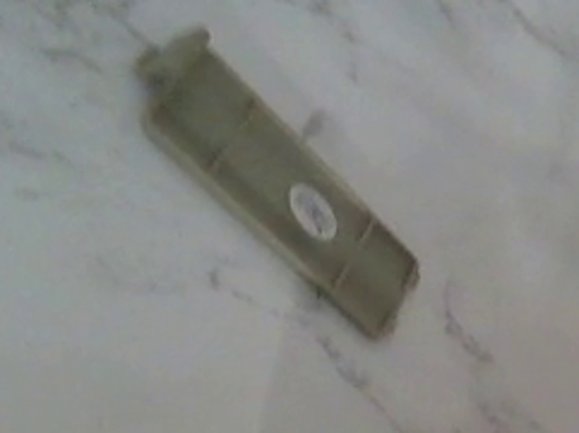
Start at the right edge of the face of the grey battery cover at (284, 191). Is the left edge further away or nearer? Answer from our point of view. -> nearer
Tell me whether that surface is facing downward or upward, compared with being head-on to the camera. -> upward
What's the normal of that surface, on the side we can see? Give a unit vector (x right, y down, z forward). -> x=0.55, y=-0.46, z=-0.69
